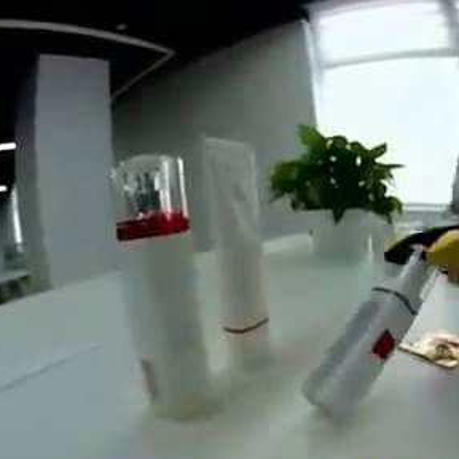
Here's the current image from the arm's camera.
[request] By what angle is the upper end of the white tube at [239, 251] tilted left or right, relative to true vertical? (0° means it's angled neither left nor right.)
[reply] 0 deg
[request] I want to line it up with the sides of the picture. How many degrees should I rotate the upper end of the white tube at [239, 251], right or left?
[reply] Turn it 5 deg right
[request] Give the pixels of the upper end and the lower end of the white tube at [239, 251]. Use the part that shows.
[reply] [228, 135] and [249, 367]
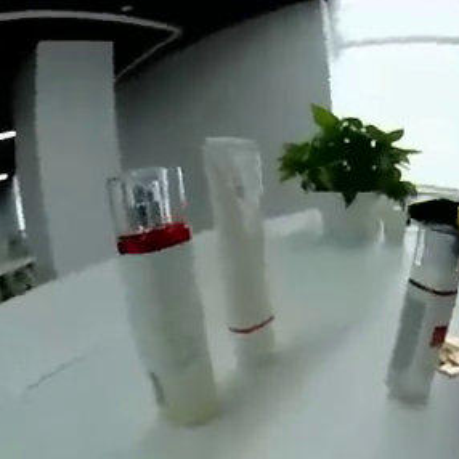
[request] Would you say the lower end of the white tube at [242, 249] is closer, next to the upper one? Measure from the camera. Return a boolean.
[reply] False
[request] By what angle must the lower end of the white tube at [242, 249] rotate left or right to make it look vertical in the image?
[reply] Turn it 6 deg left
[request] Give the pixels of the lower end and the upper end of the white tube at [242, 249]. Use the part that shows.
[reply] [256, 365] and [230, 134]
